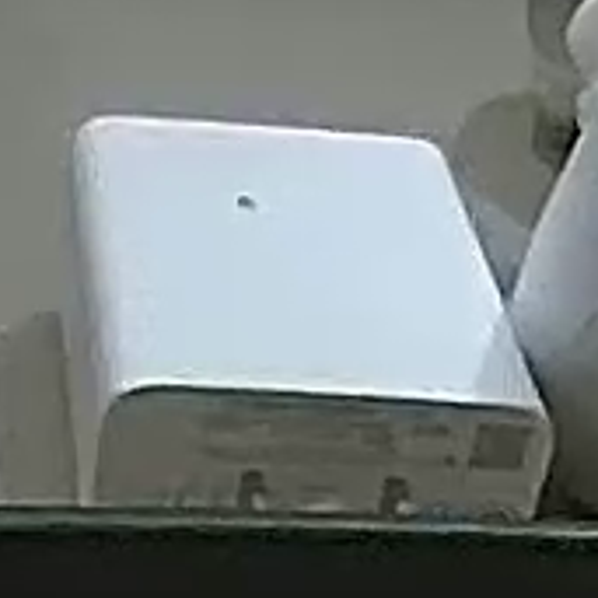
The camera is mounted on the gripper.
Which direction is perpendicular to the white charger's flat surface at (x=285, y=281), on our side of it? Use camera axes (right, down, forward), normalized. [0.13, -0.83, -0.55]
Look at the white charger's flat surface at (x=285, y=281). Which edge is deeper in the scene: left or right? The right edge.
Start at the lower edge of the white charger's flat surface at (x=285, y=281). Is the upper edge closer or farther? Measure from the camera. Farther.
